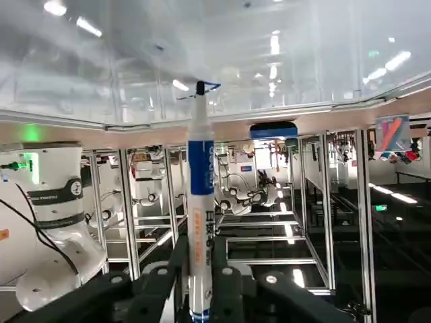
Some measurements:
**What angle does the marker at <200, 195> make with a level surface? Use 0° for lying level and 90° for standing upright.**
83 deg

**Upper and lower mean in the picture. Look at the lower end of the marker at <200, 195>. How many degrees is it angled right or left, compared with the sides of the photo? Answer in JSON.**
{"direction": "none", "degrees": 0}

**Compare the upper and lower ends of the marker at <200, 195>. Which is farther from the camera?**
lower

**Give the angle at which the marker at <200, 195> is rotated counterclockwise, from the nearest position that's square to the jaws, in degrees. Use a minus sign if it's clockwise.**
-1

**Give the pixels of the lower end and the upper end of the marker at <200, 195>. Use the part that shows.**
<200, 322> and <200, 81>

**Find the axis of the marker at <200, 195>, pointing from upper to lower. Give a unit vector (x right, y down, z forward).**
x=-0.01, y=0.99, z=0.12

